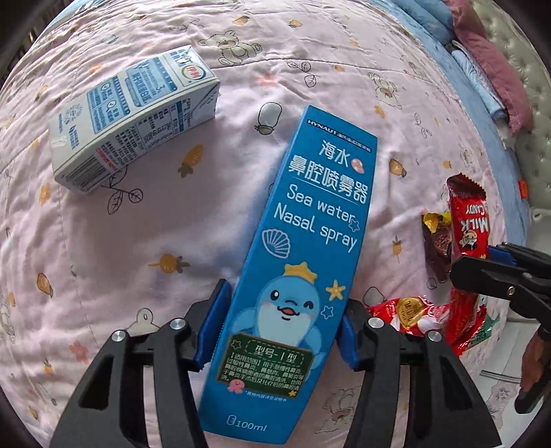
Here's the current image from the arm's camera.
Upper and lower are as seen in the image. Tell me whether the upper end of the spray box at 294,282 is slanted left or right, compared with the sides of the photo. right
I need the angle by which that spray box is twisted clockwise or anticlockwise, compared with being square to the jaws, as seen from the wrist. clockwise by 20 degrees
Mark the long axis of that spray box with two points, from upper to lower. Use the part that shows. 340,112 and 234,443
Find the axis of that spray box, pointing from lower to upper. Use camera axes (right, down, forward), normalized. x=0.31, y=-0.91, z=0.27
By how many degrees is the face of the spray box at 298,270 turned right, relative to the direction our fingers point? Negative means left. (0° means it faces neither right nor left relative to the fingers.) 9
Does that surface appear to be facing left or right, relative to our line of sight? right
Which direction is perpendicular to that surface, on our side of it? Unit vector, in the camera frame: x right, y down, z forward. x=0.15, y=-0.22, z=-0.96
